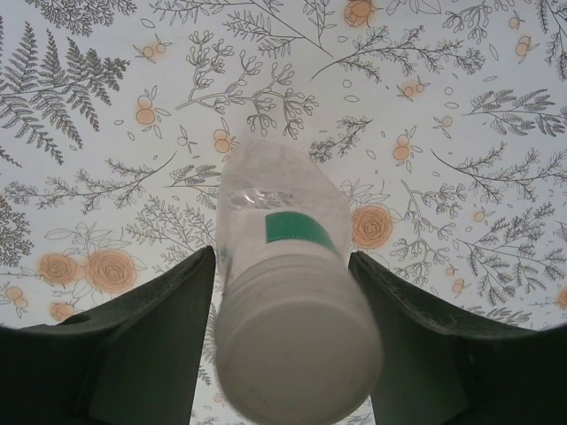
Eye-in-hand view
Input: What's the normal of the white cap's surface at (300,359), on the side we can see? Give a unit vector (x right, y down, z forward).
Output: [0.11, 0.16, -0.98]
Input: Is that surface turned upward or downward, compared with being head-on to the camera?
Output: Down
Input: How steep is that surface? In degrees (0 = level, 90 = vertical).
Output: 9°
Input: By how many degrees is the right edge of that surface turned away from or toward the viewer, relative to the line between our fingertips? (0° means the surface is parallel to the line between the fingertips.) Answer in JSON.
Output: {"direction": "away", "degrees": 7}
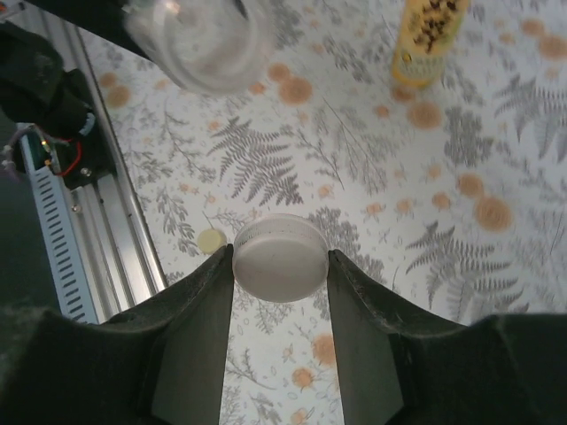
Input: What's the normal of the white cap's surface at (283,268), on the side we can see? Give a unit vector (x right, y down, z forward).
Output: [0.00, 0.54, -0.84]
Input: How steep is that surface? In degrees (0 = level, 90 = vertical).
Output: 52°
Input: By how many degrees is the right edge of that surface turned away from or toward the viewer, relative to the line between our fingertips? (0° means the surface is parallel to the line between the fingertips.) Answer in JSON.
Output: {"direction": "away", "degrees": 1}
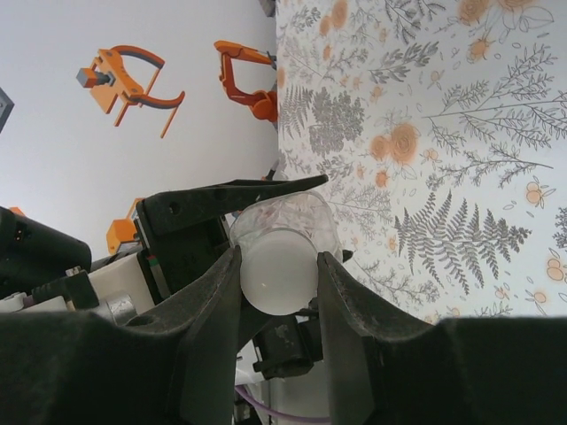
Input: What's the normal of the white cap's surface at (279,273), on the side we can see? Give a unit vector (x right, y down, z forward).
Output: [-0.04, 0.25, -0.97]
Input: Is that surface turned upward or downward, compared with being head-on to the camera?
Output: Down
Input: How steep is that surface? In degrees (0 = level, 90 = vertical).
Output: 64°
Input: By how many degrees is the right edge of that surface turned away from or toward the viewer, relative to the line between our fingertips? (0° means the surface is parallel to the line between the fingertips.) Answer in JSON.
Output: {"direction": "toward", "degrees": 2}
